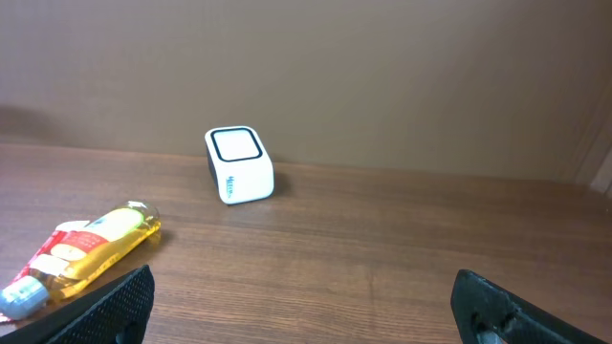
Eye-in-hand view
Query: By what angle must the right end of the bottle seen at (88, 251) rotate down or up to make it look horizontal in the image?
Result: turn it 35° down
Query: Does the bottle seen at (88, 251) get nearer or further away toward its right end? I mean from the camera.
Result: further away
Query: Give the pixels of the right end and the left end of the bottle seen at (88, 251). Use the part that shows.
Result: (153, 205) and (1, 311)
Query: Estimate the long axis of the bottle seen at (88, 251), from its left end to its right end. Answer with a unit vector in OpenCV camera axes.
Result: x=0.36, y=-0.45, z=0.82
